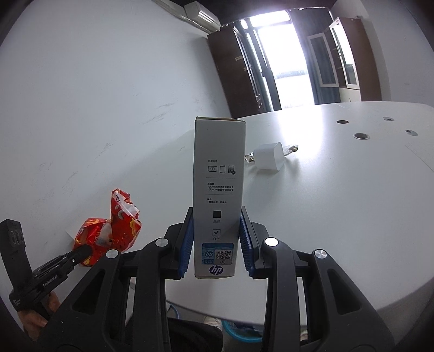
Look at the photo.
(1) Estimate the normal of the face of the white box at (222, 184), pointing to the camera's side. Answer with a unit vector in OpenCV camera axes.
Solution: x=0.05, y=0.14, z=-0.99
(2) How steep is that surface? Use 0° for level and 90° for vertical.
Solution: 72 deg
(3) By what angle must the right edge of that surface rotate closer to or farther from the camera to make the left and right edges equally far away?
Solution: Turn it closer to the camera by 4 deg
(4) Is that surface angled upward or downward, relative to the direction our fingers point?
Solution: Upward
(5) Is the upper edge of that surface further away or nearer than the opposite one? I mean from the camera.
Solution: Nearer
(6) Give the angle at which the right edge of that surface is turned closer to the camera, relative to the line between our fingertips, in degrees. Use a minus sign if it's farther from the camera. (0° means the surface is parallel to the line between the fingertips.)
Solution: -2
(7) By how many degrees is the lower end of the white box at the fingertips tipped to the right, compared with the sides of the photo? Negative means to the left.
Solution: -3
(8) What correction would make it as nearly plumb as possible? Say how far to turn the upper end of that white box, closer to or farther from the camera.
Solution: Turn it closer to the camera by 16 deg
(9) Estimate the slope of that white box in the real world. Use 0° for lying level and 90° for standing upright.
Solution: 62 deg
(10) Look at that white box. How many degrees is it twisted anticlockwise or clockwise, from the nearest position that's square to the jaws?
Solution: Clockwise by 2 deg
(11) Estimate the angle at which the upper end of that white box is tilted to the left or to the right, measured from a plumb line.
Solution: To the right by 24 deg
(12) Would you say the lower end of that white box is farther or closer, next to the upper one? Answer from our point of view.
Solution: Farther
